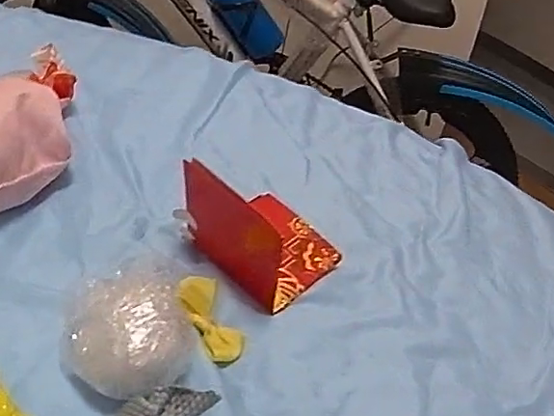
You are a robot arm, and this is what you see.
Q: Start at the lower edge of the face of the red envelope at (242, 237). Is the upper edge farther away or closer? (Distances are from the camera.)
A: closer
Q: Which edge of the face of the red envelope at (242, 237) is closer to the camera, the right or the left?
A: right
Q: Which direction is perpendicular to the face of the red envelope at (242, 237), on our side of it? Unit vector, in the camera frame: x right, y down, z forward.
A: x=-0.66, y=0.50, z=-0.56
